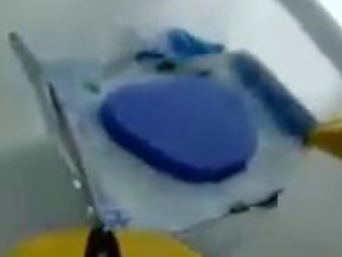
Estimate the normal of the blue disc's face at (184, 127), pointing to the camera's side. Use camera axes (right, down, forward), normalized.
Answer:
x=0.47, y=-0.65, z=-0.59
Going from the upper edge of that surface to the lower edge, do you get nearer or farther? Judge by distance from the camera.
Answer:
Nearer.
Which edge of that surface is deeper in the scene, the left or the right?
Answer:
The right edge.
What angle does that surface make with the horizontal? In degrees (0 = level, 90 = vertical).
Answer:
12°.
